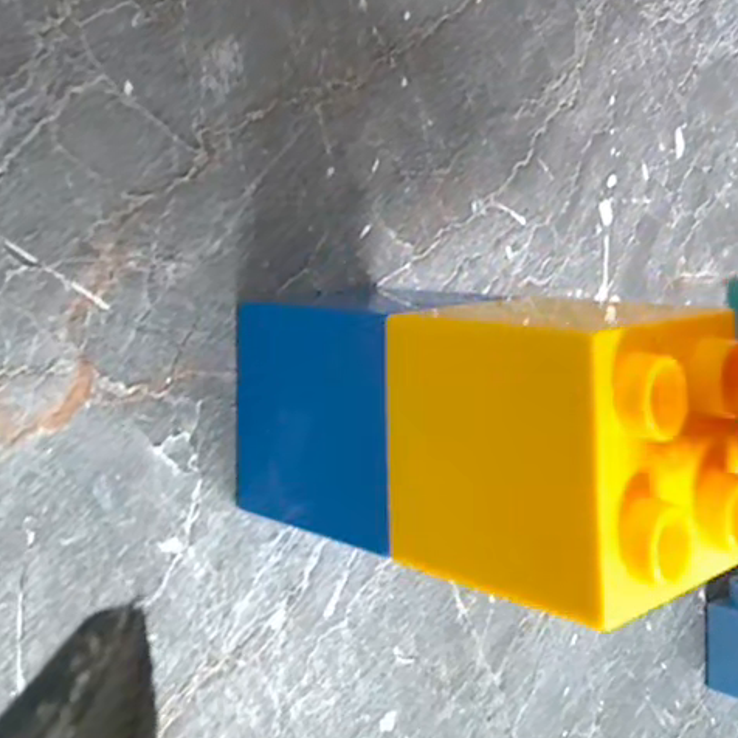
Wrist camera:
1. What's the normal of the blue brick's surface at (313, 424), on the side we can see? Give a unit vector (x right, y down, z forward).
x=-0.76, y=0.11, z=-0.64
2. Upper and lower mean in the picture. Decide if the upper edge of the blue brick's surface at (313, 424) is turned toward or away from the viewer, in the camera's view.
Toward.
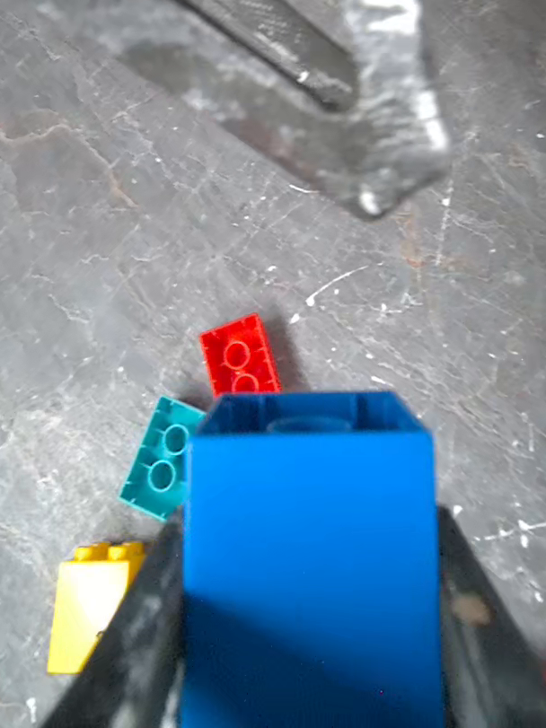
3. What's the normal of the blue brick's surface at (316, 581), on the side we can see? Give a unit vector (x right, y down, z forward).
x=-0.09, y=0.16, z=-0.98
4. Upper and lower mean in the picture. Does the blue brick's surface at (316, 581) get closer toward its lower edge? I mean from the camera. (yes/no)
No.
